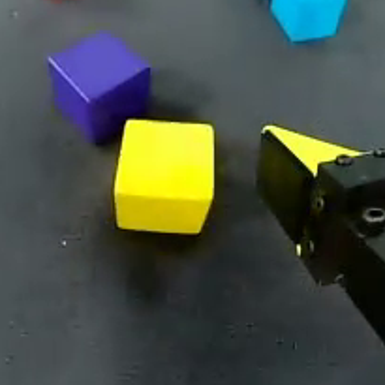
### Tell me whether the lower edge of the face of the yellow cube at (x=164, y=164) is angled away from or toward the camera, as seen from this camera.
toward the camera

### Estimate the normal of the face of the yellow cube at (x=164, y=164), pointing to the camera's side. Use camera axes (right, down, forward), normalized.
(0.11, -0.44, -0.89)

